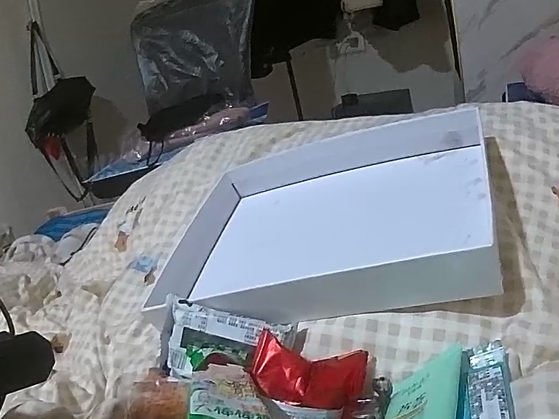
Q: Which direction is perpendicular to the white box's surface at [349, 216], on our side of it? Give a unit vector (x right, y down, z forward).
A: [-0.45, -0.76, -0.47]
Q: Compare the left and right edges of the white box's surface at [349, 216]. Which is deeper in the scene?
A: left
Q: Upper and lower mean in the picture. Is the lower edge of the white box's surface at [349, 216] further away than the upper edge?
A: nope
